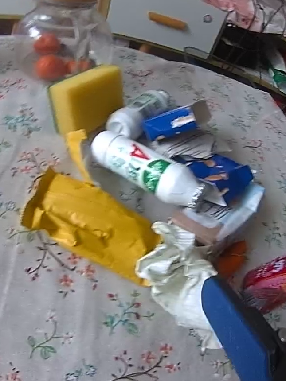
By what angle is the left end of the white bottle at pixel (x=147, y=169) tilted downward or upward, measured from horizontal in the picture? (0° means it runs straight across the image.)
Up by 30 deg.
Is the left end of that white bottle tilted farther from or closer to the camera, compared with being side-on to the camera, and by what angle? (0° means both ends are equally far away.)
Farther by 21 deg.
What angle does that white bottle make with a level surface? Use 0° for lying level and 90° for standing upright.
13 deg.
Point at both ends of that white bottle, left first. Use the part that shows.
(x=93, y=139) and (x=199, y=200)
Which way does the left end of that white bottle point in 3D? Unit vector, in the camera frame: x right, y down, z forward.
x=-0.81, y=-0.49, z=0.31
